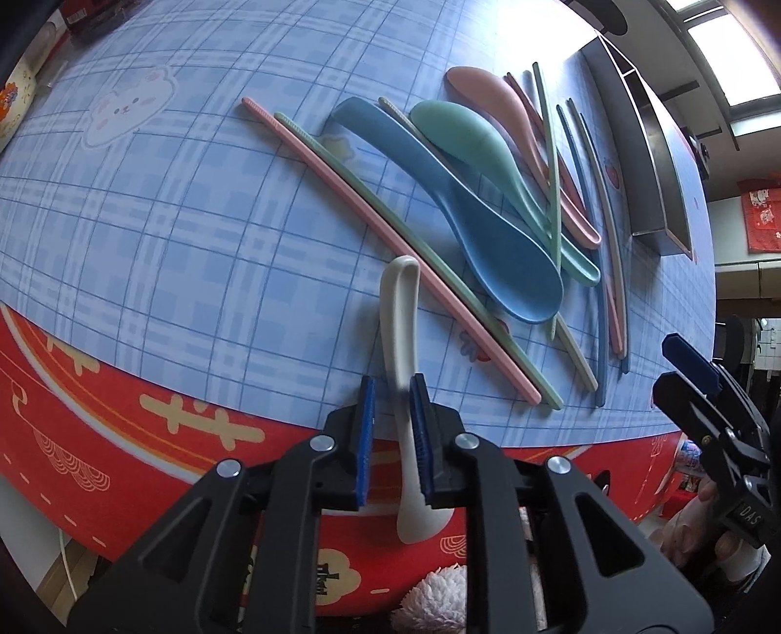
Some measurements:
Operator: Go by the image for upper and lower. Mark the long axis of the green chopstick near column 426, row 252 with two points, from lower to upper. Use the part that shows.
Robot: column 560, row 409 and column 275, row 112
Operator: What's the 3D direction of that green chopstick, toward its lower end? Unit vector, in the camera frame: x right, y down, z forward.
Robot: (0.70, 0.68, 0.21)
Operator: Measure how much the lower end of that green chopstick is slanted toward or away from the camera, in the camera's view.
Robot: 14° away
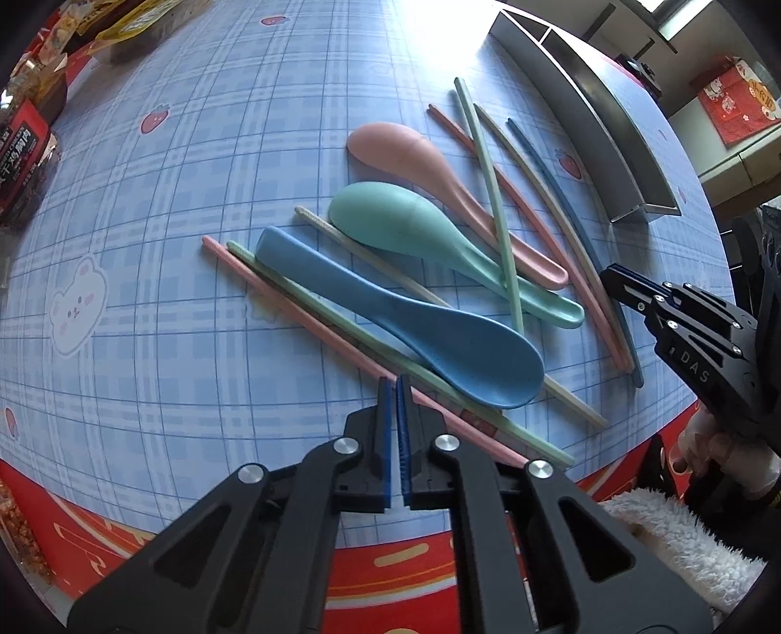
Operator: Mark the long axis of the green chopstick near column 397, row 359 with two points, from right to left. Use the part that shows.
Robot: column 573, row 464 and column 226, row 243
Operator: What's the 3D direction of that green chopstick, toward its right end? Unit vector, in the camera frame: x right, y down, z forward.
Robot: (0.84, 0.55, 0.05)
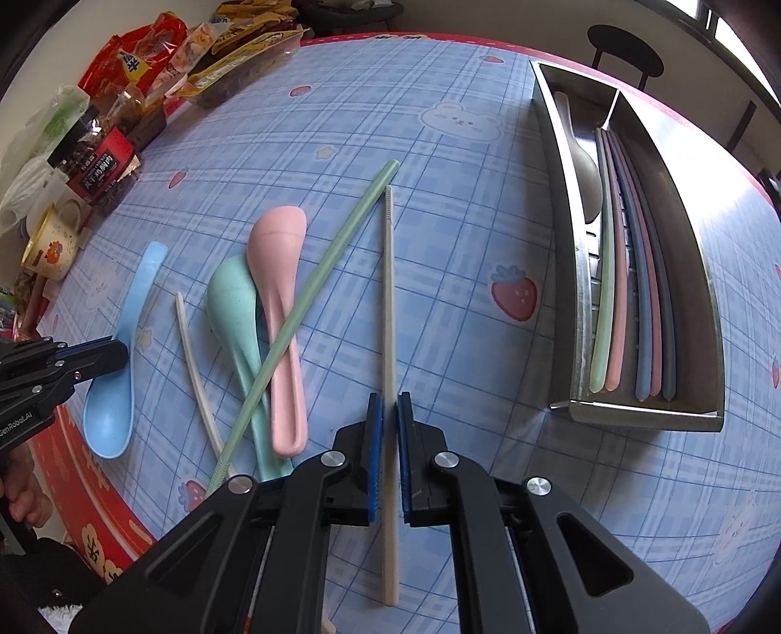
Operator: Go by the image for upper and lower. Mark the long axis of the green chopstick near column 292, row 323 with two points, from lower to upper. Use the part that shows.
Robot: column 210, row 495 and column 397, row 161
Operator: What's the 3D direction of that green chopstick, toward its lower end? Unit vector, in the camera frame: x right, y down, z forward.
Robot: (-0.42, 0.85, -0.31)
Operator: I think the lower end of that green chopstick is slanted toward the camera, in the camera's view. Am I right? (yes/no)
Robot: yes
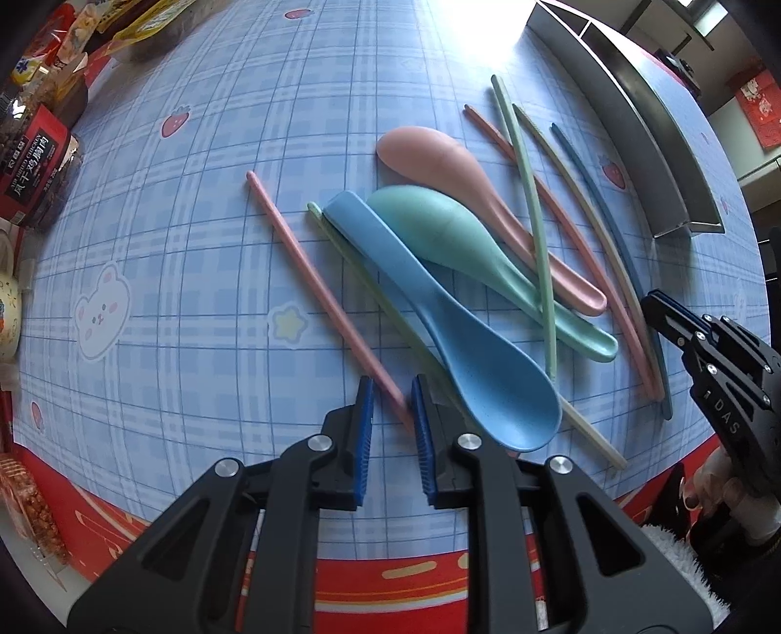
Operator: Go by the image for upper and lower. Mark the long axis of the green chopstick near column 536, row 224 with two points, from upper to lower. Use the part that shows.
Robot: column 493, row 74 and column 550, row 381
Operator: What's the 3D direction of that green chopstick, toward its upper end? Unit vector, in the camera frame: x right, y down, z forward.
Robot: (-0.01, -0.99, 0.14)
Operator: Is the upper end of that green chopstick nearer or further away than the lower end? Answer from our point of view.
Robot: further away
